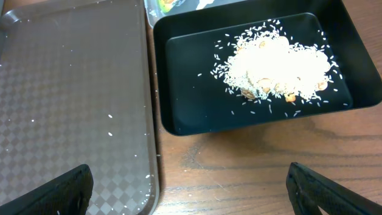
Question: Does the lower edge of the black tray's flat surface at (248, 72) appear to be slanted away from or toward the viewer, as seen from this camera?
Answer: toward the viewer

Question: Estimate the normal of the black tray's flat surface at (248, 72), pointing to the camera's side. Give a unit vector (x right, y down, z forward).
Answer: x=-0.10, y=-0.30, z=-0.95

